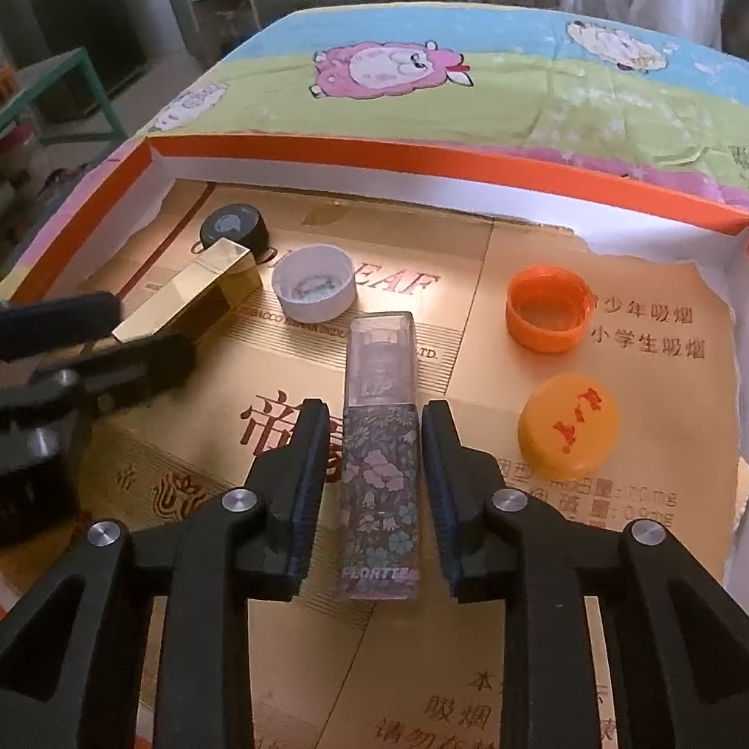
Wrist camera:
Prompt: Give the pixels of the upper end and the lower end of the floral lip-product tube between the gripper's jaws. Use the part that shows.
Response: (382, 311) and (376, 601)

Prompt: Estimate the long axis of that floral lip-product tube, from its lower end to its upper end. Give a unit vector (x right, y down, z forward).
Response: x=0.03, y=-0.91, z=0.42

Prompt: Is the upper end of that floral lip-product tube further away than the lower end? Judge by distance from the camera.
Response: yes

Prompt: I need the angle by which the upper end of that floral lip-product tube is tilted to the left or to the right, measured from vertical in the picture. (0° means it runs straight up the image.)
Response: 1 deg right

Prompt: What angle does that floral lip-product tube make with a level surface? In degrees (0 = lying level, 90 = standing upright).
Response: 5 deg

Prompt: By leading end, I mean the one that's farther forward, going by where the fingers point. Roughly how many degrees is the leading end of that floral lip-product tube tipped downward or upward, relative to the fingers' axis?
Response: 40 deg up

